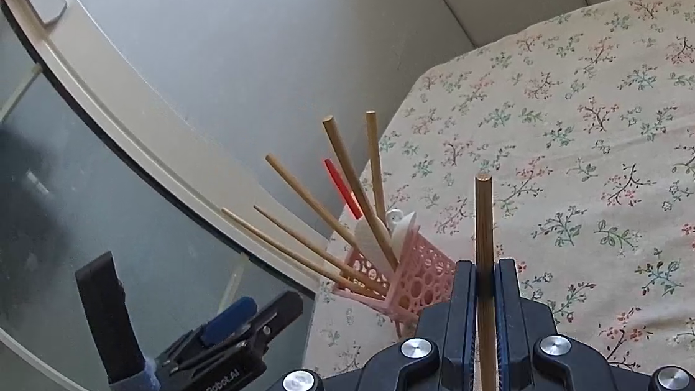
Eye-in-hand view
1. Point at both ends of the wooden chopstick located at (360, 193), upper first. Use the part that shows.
(326, 118) and (397, 267)
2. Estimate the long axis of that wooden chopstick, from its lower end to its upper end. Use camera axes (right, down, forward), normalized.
[-0.39, -0.77, -0.50]
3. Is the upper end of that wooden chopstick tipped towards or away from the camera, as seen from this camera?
Towards.
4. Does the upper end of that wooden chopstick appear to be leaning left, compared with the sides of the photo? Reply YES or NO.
YES
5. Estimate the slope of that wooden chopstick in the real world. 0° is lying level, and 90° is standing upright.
69 degrees.
